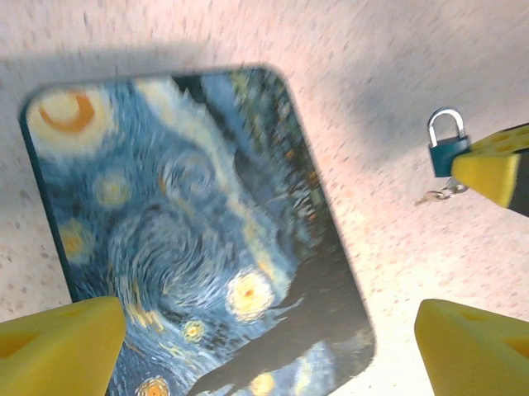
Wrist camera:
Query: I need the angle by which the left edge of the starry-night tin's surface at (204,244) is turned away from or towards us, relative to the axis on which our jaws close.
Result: Towards by 24°
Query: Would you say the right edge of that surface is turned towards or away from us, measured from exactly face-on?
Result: Away
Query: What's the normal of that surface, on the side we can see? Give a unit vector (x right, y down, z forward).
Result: (0.39, -0.18, -0.90)
